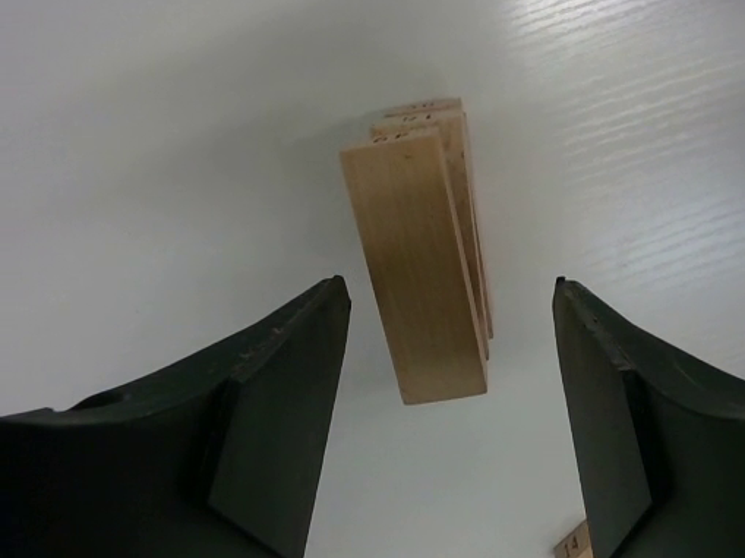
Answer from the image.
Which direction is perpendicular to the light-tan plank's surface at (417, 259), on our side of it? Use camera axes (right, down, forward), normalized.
[-0.18, 0.42, -0.89]

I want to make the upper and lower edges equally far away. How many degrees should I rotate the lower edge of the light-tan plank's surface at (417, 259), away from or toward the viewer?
turn it toward the viewer by 23°

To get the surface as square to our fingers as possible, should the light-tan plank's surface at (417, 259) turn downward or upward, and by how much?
turn it down by 31°

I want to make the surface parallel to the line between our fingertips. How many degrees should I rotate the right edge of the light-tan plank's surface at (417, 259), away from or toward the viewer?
turn it away from the viewer by 1°

